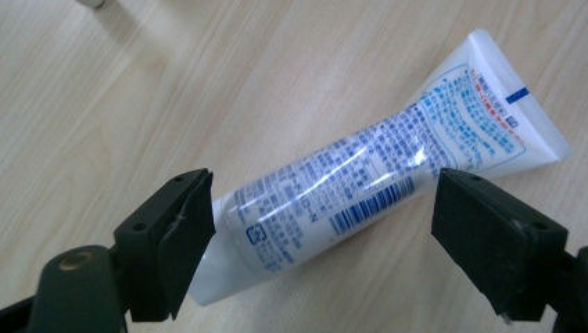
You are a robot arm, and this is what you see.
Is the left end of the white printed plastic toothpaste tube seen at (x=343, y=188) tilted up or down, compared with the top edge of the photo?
Down.
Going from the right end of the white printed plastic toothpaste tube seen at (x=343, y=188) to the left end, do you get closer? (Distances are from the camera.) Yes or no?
Yes.
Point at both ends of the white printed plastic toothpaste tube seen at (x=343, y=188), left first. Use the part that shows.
(x=184, y=280) and (x=524, y=84)
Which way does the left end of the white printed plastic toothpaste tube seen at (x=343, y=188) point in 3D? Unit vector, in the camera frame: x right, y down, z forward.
[-0.87, 0.49, -0.07]
